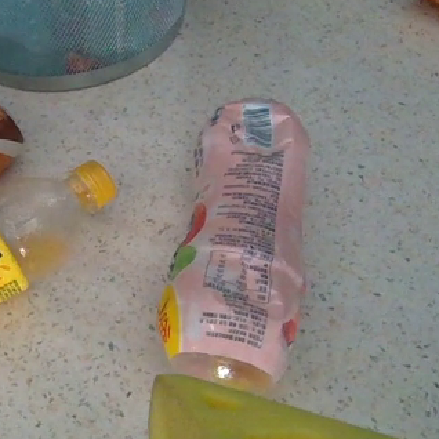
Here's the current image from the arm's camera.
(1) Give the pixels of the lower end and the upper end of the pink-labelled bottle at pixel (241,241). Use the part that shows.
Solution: (223,384) and (257,100)
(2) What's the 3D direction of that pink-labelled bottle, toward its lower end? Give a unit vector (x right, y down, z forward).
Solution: (-0.11, 0.79, -0.60)
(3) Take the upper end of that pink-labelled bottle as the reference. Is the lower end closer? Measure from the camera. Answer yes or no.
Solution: yes
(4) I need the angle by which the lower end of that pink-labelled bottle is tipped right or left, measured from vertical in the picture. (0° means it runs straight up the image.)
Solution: left by 7°
